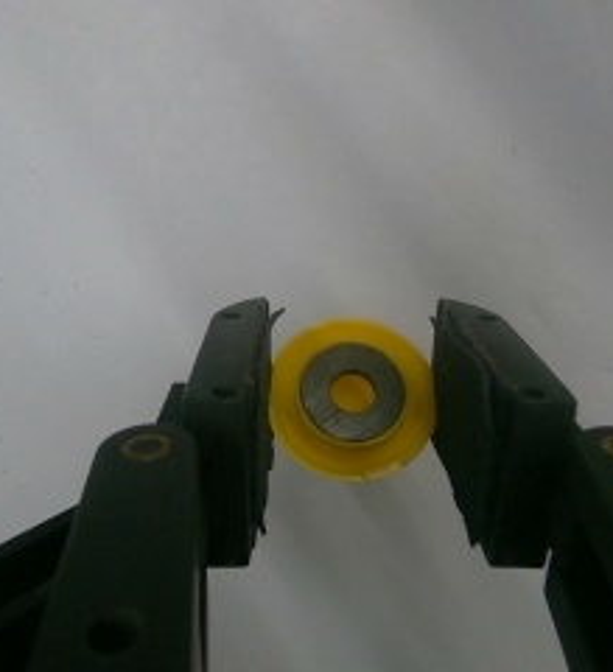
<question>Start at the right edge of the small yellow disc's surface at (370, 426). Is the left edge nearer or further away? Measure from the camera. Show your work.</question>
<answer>Normal (right, down, forward): x=0.09, y=-0.11, z=-0.99
Result: nearer</answer>
